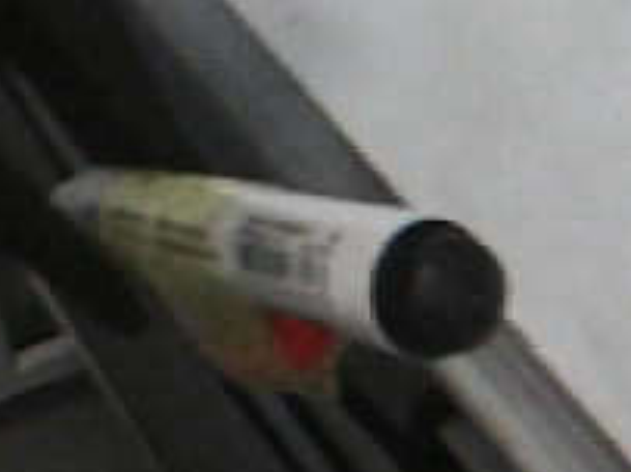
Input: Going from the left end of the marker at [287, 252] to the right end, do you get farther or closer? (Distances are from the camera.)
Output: Closer.
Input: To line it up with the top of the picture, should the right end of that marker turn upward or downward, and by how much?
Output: Turn it 15° up.
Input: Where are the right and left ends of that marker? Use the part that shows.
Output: [504, 312] and [56, 189]
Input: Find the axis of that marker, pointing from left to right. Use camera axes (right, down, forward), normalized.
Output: (0.49, 0.12, -0.86)
